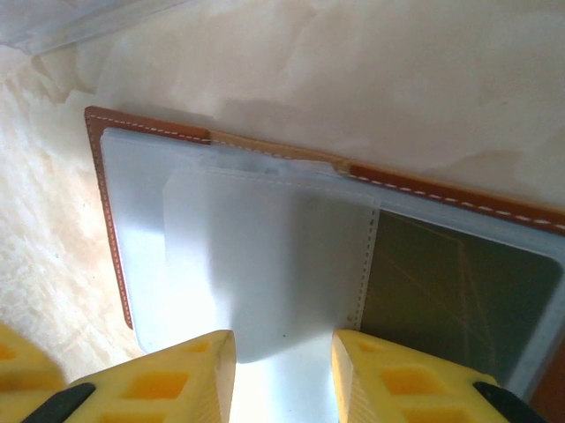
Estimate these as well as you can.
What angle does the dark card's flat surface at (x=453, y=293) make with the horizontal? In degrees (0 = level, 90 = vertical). 3°
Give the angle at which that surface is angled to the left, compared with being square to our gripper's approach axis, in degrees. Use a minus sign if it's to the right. 37
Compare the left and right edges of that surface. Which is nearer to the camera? the right edge
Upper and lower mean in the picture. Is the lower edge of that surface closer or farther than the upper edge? farther
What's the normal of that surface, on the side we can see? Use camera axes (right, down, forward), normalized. x=-0.60, y=0.32, z=-0.74
